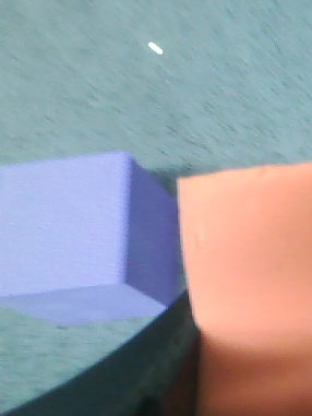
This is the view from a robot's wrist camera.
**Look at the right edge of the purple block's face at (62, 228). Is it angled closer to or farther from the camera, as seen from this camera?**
closer

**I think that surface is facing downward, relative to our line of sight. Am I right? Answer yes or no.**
no

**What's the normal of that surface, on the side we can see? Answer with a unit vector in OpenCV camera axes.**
(-0.41, -0.35, -0.84)

